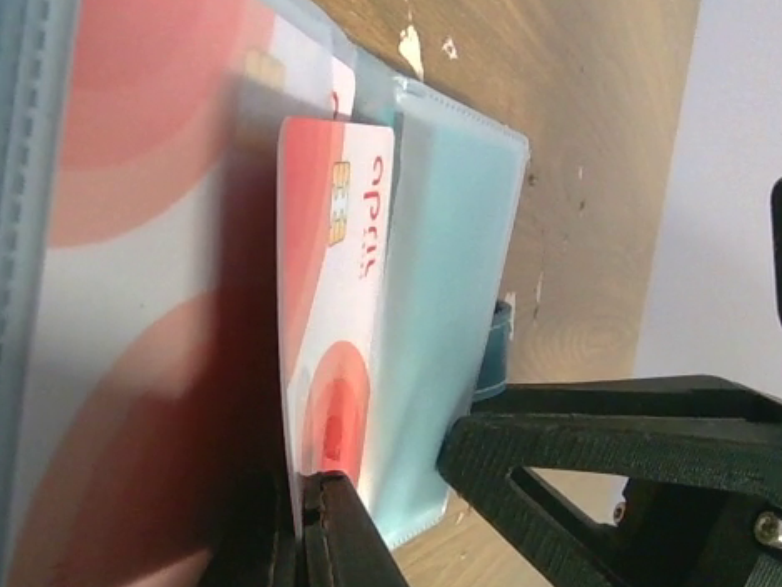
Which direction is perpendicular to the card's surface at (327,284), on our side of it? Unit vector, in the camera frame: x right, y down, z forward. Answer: [0.95, 0.08, -0.31]
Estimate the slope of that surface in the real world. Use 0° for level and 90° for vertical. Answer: 9°.
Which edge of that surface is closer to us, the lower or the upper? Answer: Upper.
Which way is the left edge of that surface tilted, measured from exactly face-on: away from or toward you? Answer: Toward.
